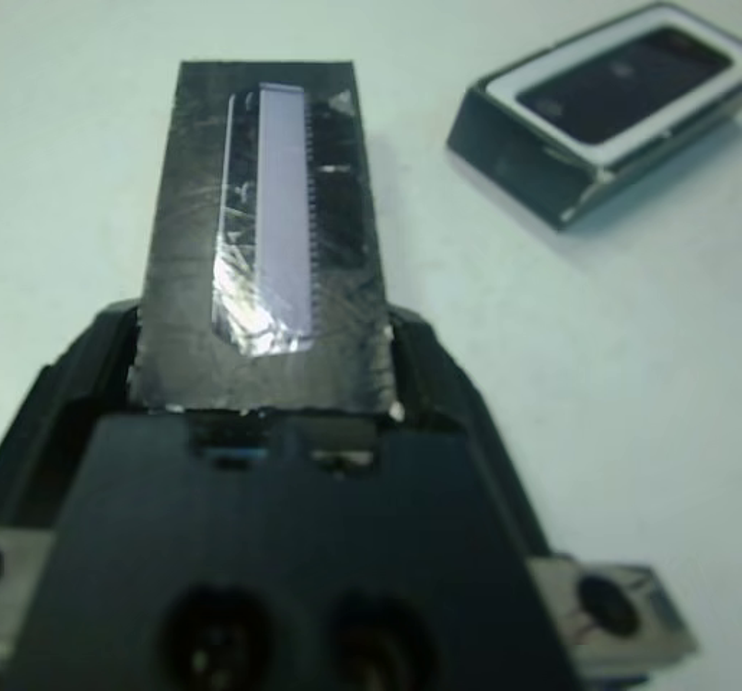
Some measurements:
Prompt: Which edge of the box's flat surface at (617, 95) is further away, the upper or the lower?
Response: the upper edge

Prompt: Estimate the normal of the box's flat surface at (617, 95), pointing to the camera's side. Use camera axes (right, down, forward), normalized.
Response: x=0.18, y=-0.47, z=-0.86

